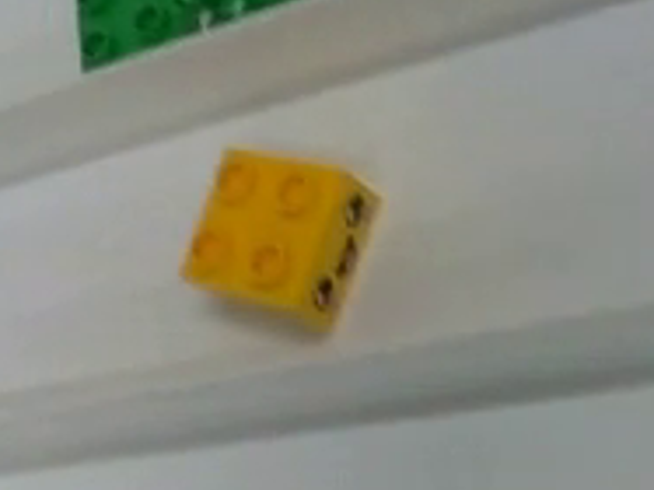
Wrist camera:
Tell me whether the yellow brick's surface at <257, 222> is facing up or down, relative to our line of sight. Up.
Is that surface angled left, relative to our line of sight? Yes.
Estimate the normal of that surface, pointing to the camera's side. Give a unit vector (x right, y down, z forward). [-0.44, -0.29, -0.85]
